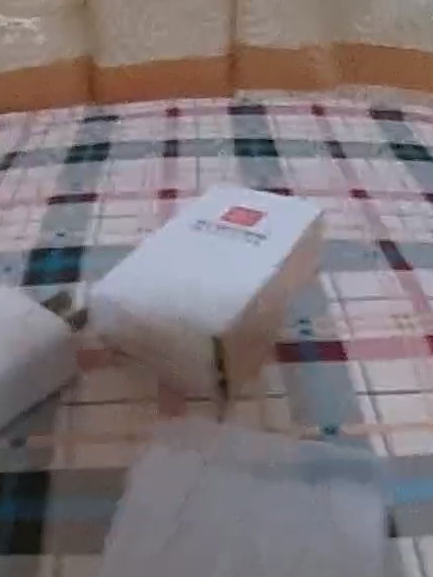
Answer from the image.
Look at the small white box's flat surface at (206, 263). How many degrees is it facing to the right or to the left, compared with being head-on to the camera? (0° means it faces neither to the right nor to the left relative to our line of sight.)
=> To the right by 1 degree
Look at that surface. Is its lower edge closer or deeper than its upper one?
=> Closer
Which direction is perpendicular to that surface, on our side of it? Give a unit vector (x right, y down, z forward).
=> (0.02, -0.80, -0.60)
